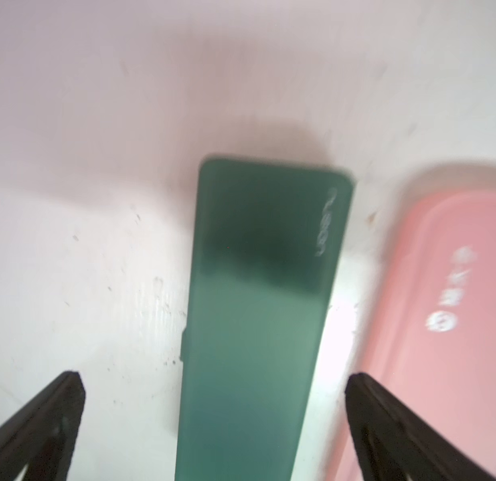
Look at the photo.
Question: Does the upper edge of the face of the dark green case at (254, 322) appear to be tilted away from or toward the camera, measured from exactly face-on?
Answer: Toward.

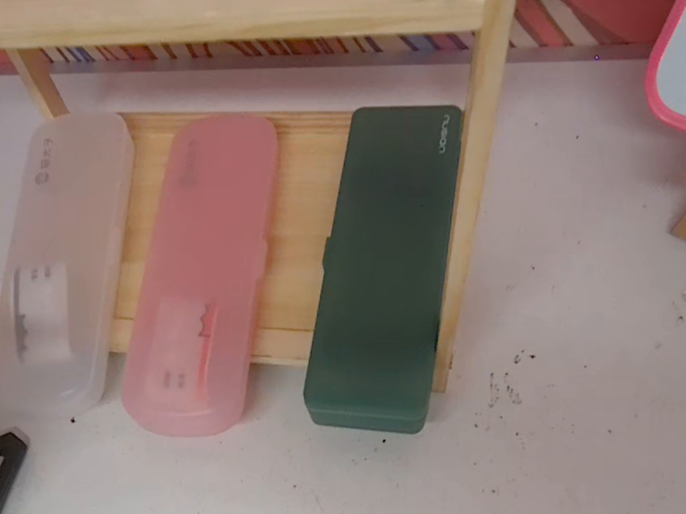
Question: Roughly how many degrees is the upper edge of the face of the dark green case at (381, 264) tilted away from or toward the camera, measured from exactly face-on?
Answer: 38° away.

